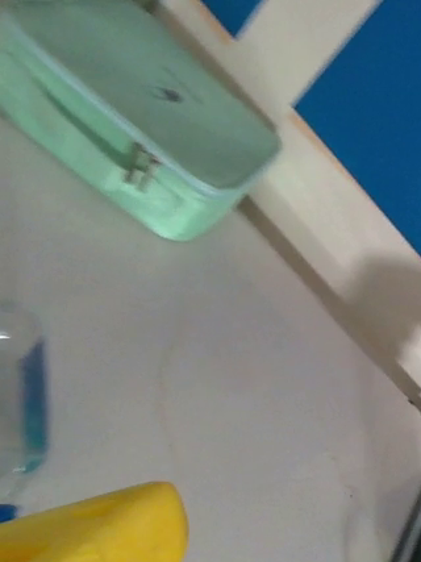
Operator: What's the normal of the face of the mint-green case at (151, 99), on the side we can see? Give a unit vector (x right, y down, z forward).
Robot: [0.50, -0.59, -0.64]
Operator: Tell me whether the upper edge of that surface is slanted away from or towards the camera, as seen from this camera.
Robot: away
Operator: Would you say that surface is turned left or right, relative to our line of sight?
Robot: right
